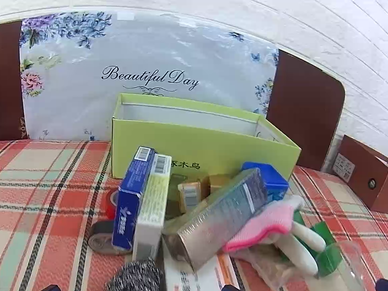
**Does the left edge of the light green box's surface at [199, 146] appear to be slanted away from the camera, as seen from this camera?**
no

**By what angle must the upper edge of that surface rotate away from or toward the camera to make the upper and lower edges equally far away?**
turn it away from the camera by 27°

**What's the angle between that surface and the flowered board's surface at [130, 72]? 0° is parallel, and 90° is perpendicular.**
4°

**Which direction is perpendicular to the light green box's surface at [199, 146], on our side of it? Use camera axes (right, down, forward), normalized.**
[0.18, 0.44, -0.88]

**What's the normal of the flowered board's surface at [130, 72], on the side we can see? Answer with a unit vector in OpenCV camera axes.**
[0.20, 0.37, -0.91]

